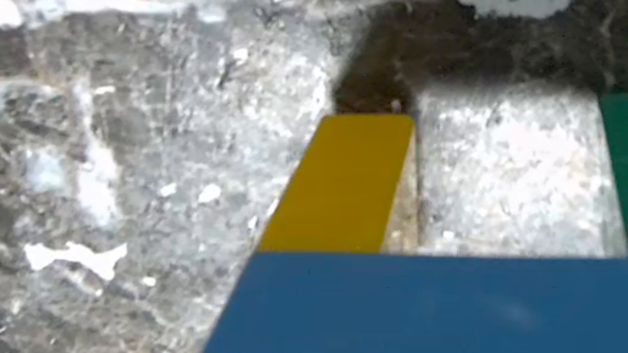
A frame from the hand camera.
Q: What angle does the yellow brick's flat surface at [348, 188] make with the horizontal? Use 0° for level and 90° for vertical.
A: 88°
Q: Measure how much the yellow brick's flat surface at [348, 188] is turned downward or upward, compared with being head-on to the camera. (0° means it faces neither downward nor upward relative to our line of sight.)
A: up by 59°
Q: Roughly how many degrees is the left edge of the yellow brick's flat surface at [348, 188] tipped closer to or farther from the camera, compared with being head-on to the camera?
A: farther by 5°
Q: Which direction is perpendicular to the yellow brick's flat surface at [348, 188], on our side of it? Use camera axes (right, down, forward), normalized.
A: [-0.06, -0.86, -0.51]
